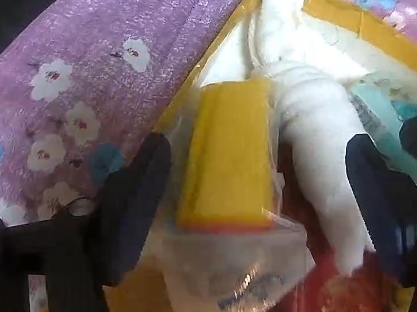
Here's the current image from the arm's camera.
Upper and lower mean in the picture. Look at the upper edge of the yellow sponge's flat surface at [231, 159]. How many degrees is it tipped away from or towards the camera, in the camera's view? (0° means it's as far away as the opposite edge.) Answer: away by 37°
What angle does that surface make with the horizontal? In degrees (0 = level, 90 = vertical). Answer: 33°
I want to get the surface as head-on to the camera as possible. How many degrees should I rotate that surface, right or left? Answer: turn it right by 8°
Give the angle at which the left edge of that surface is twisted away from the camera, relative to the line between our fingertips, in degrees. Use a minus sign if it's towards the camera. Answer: 4
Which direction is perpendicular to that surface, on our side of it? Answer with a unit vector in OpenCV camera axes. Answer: (-0.16, -0.60, -0.78)
